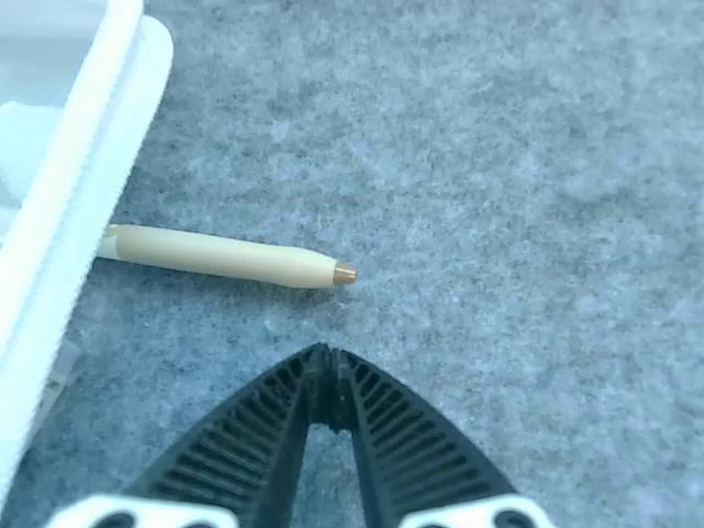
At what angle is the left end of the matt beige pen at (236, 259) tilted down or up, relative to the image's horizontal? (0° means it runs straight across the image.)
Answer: up by 9°
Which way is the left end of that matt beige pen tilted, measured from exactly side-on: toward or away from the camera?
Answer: away
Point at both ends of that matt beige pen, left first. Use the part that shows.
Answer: (100, 239) and (356, 277)
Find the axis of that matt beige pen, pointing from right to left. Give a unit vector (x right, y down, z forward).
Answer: [-0.98, -0.14, 0.14]
